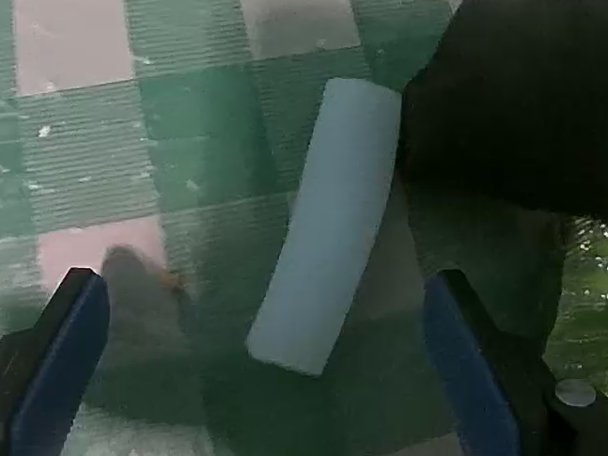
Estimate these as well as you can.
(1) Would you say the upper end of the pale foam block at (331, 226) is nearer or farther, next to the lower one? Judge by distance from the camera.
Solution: farther
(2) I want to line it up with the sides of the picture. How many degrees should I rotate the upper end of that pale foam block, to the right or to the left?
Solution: turn it left by 17°
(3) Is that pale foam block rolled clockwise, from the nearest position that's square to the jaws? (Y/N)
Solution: Y
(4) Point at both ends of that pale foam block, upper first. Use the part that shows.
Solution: (372, 83) and (285, 368)
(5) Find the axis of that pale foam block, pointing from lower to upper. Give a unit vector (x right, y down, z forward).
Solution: [0.30, -0.94, 0.15]
